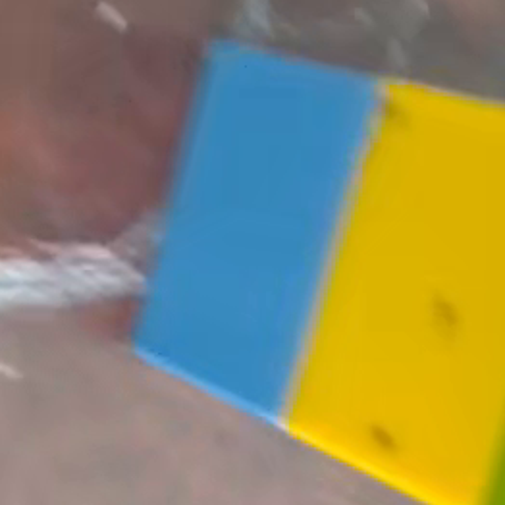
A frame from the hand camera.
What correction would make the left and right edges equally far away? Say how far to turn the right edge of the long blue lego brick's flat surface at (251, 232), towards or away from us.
Turn it 34° away from us.

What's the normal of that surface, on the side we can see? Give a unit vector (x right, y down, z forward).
(-0.56, -0.03, -0.83)

